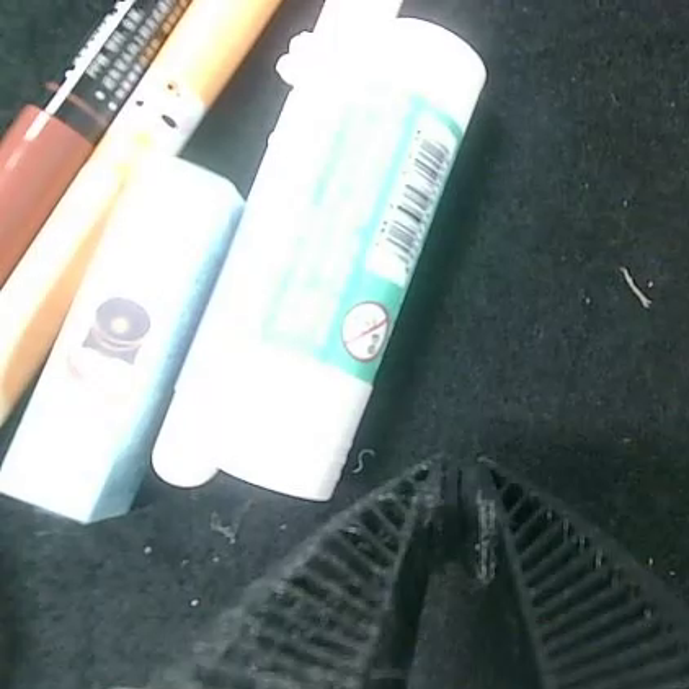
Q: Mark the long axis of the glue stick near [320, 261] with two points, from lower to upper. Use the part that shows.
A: [226, 500] and [416, 13]
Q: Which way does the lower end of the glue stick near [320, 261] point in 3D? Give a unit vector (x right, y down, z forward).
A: [-0.35, 0.93, -0.06]
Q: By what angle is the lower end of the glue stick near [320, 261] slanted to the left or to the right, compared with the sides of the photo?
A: 21 deg left
